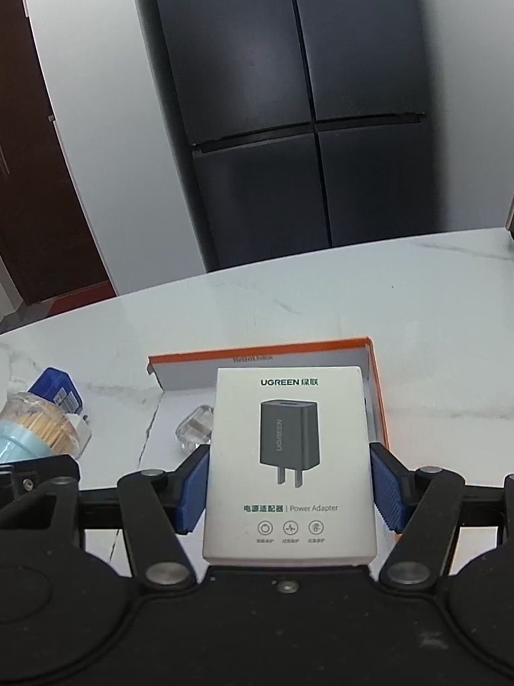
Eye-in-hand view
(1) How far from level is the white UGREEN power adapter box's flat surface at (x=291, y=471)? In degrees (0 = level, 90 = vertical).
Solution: 15 degrees
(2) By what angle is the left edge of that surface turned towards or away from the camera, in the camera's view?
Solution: 0 degrees
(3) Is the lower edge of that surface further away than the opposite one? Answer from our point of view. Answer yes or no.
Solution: No
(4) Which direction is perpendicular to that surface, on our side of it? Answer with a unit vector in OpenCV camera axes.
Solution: x=-0.07, y=-0.63, z=-0.77
